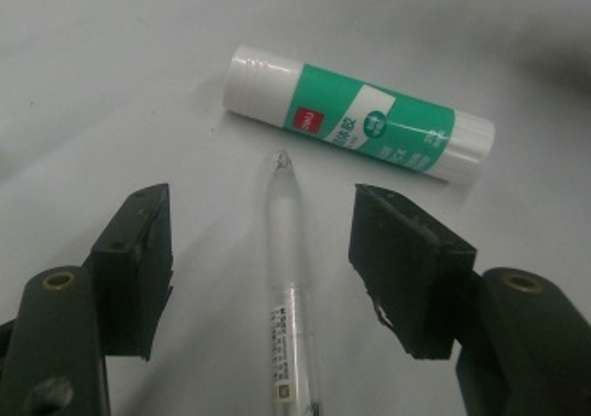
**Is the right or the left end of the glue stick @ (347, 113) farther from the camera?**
right

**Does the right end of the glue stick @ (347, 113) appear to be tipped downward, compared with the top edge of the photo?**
yep

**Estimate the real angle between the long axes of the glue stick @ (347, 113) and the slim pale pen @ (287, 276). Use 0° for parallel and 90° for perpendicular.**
73 degrees

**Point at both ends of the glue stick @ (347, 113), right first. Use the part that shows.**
(484, 159) and (227, 73)

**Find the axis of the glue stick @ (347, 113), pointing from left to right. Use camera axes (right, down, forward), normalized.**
(0.94, 0.34, 0.10)

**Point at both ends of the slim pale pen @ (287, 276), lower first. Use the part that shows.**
(296, 415) and (279, 151)

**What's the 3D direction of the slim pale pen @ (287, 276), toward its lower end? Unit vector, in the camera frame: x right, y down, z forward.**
(0.07, 0.82, -0.57)

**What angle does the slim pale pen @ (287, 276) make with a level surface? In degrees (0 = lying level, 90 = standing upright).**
2 degrees

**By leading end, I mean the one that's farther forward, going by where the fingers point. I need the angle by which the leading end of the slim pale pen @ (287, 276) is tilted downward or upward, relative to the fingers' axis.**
up by 37 degrees

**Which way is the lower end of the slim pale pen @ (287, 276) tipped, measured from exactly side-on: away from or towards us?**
towards

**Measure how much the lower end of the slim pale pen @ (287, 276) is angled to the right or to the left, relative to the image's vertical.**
right by 4 degrees

